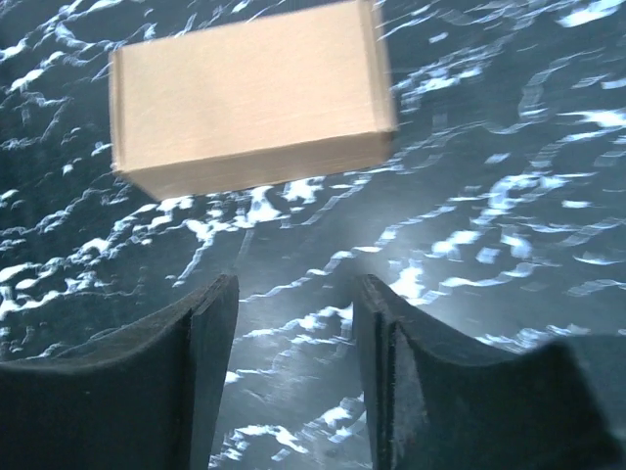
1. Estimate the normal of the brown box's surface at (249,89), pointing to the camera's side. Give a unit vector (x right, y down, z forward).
[-0.16, -0.13, -0.98]
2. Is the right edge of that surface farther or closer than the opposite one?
Closer.
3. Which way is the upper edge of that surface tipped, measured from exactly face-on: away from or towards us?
Away from us.
